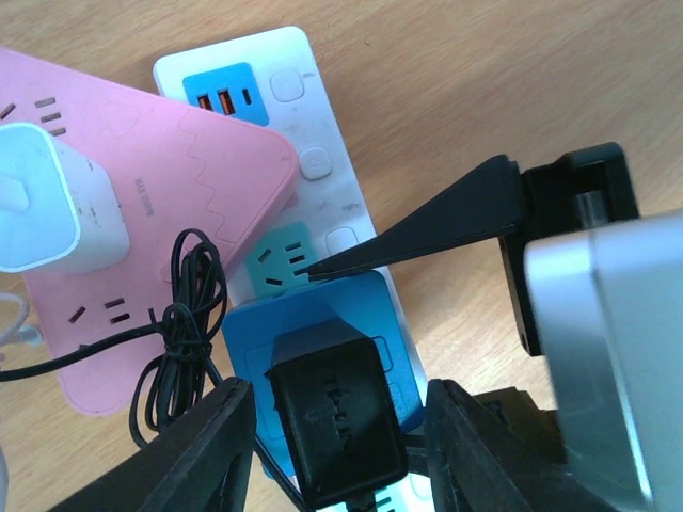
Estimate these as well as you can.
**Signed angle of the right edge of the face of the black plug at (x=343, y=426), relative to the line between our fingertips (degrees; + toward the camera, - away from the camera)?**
-4

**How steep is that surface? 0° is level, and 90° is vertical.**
8°

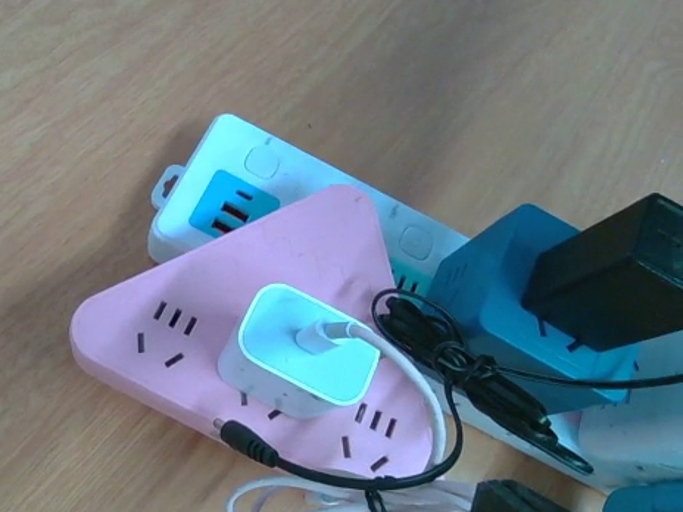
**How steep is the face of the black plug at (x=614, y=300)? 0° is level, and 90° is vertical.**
88°

